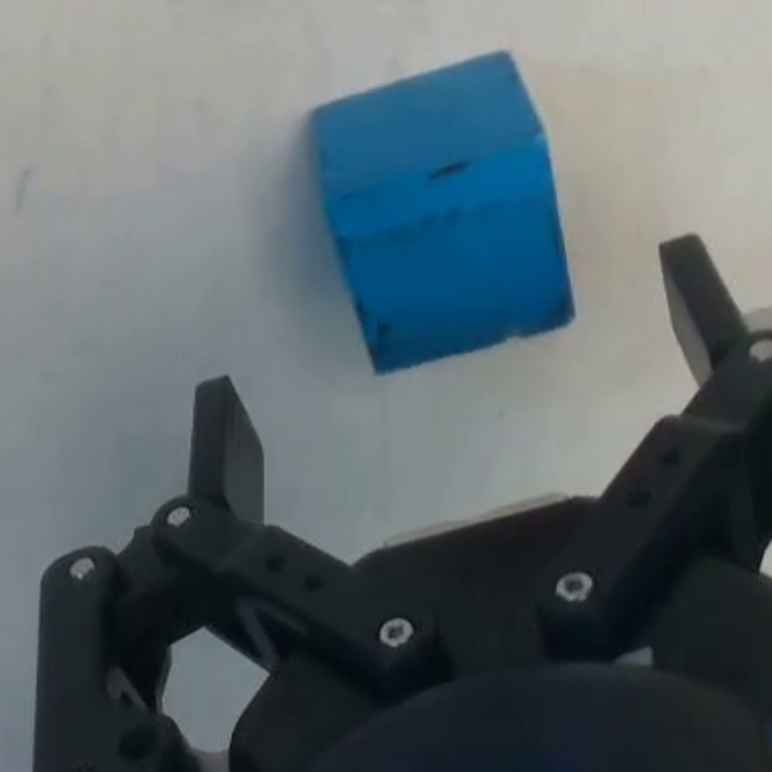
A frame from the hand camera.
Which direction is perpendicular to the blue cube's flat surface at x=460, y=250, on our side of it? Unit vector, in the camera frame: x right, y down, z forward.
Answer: [0.05, 0.55, -0.84]
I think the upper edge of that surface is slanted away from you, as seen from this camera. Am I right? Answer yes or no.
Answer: No.
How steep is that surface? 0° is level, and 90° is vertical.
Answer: 2°.
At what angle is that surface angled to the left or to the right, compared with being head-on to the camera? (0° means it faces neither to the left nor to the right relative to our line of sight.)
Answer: 6° to the right.
